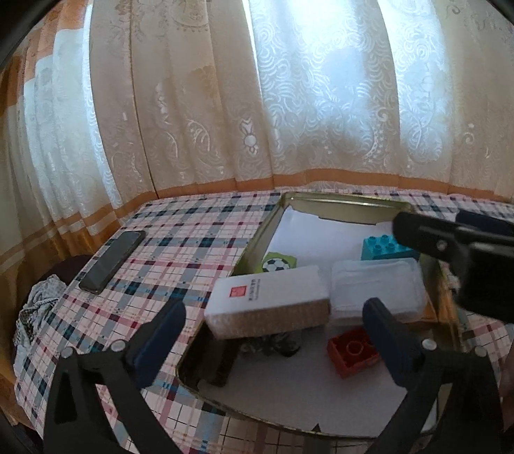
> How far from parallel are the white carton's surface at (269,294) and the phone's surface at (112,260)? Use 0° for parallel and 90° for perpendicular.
9 deg
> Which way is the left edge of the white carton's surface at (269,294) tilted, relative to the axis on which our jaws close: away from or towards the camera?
away
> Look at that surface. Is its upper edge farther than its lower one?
yes
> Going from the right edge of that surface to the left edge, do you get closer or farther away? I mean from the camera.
farther away
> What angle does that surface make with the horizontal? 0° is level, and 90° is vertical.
6 deg
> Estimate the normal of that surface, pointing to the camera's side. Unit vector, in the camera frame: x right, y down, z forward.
[-0.21, -0.88, -0.42]
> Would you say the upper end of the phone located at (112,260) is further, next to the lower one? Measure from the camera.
yes
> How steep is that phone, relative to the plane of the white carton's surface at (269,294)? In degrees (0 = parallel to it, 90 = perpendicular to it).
6 deg
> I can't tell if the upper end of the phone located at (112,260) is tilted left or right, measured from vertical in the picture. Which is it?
right
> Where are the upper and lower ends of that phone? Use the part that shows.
(141,226) and (87,295)
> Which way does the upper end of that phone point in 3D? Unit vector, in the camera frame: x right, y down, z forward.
[0.17, -0.56, 0.81]
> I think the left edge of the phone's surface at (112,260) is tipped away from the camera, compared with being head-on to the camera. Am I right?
yes
